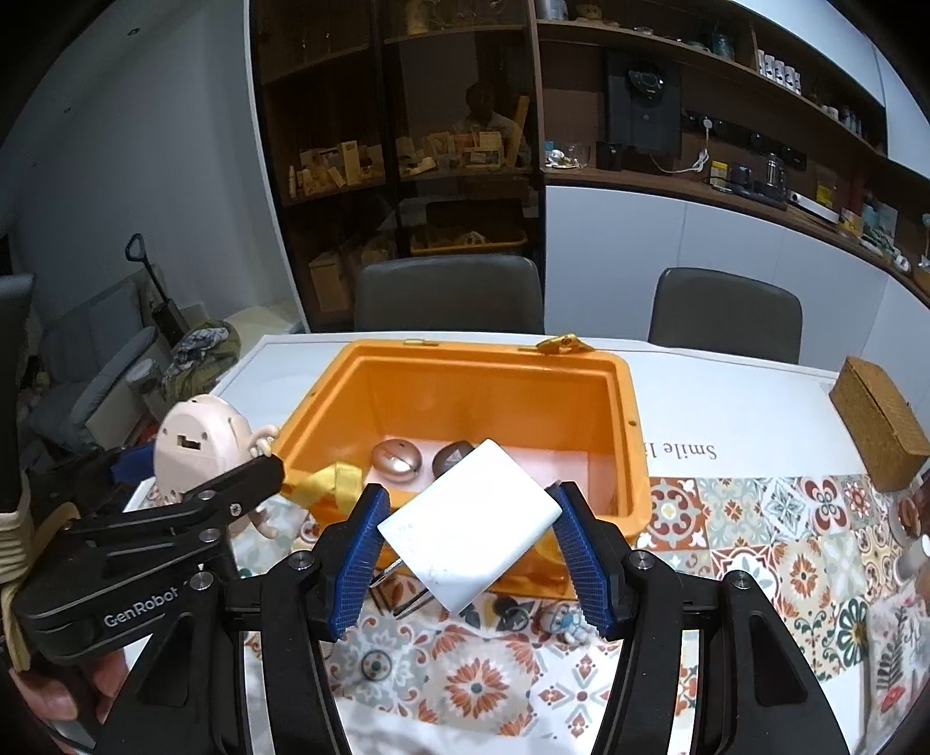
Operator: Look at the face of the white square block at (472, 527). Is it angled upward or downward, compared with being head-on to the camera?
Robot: Upward
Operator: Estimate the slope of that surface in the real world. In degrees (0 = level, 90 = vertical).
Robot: 20°
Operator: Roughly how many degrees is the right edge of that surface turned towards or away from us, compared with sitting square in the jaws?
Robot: 0°
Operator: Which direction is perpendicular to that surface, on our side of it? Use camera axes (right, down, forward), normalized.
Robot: (-0.02, -0.54, -0.84)
